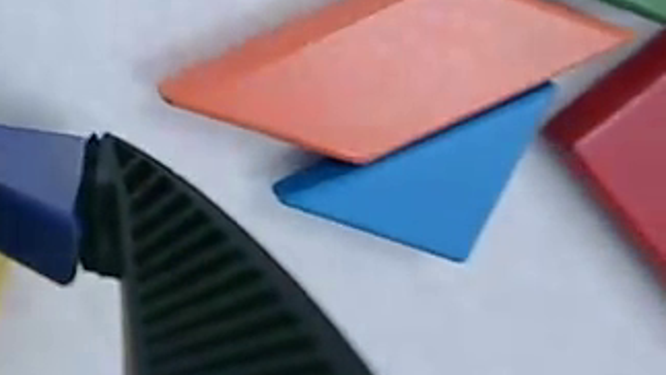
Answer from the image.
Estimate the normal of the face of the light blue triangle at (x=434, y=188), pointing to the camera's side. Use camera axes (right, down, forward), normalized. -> [0.28, 0.42, -0.86]
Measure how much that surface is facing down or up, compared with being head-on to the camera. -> Down by 26 deg.
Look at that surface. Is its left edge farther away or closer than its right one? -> Closer.
